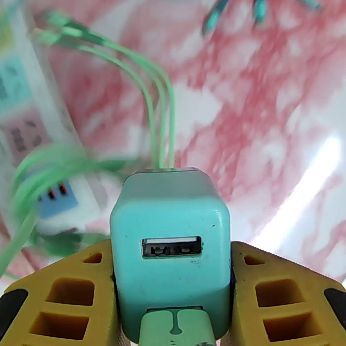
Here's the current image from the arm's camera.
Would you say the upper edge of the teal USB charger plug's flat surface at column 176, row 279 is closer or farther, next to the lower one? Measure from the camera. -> closer
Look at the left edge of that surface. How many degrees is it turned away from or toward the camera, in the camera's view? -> 4 deg toward the camera
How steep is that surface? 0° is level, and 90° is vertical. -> 6 deg
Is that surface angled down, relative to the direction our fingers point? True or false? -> false
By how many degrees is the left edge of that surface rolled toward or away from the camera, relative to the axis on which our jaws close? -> 0 deg
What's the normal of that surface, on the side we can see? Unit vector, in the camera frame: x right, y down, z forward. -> [0.05, 0.17, -0.98]
